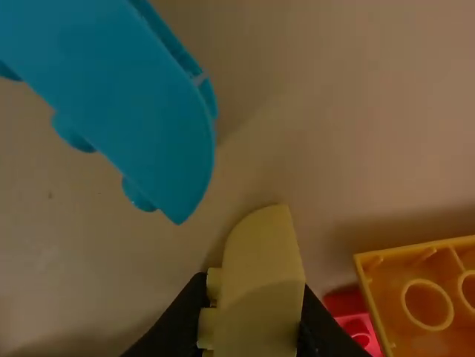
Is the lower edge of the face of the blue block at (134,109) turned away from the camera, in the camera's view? Yep.
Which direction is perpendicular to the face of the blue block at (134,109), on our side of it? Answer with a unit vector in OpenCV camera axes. [0.05, 0.40, -0.91]
